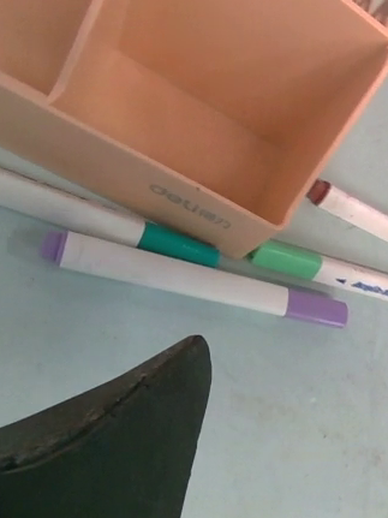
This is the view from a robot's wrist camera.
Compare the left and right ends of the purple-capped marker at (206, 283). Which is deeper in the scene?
Right.

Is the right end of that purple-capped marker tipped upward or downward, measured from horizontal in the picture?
Down.

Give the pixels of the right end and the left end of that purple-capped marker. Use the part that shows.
(348, 317) and (41, 245)

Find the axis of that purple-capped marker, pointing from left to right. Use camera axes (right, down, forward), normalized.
[0.94, 0.24, 0.26]

